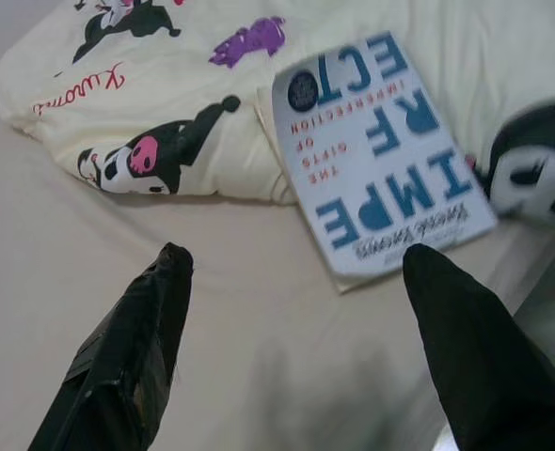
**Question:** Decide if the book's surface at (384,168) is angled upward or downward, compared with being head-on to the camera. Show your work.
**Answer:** Normal (right, down, forward): (-0.04, -0.15, -0.99)
Result: Up.

